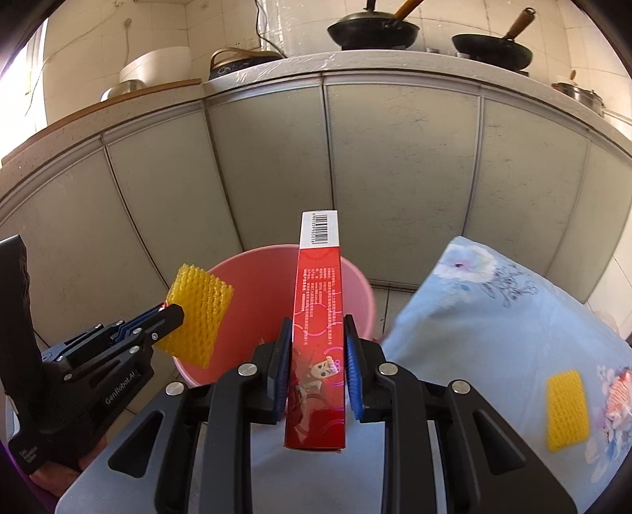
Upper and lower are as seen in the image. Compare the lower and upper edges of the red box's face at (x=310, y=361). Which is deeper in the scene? upper
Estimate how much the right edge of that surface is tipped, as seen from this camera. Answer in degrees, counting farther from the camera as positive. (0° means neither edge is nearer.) -8
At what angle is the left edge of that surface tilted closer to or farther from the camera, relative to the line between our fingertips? 7° farther
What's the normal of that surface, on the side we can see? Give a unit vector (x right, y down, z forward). [-0.12, -0.67, -0.74]
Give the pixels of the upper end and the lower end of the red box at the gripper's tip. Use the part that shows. (x=317, y=210) and (x=316, y=451)
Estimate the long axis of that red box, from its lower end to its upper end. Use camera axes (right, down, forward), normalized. [0.01, -0.74, 0.68]
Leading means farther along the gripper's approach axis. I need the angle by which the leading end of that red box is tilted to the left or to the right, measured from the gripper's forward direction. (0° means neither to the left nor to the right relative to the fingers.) 0°
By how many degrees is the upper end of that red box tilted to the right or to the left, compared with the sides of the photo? 0°
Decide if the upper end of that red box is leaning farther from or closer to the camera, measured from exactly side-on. farther
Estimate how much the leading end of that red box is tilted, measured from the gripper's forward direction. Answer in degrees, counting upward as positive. 34
